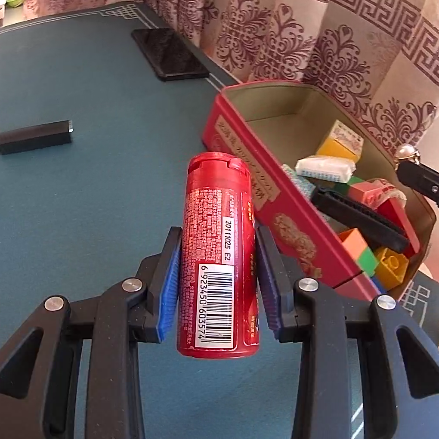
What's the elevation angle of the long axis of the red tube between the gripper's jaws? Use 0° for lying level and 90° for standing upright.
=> 7 deg
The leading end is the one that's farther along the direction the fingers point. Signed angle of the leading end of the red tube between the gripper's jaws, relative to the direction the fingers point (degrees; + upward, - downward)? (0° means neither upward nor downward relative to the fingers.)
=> 41
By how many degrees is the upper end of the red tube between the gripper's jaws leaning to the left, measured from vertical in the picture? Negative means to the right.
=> 0
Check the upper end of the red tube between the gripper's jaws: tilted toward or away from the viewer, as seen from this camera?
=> away
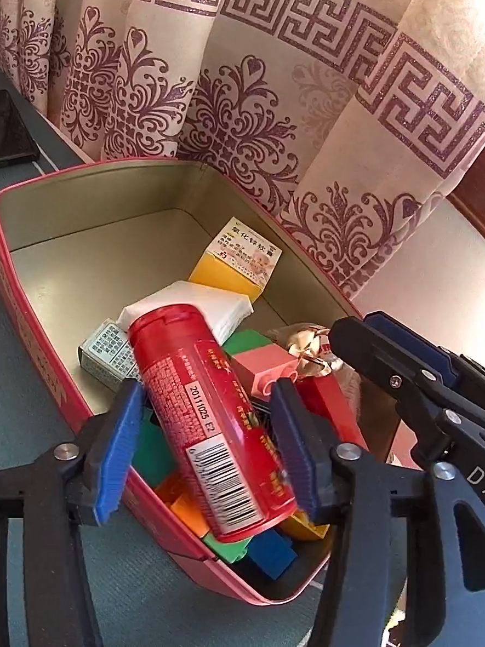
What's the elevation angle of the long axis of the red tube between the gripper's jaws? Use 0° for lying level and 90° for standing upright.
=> 1 deg
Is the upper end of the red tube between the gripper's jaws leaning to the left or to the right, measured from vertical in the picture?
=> left
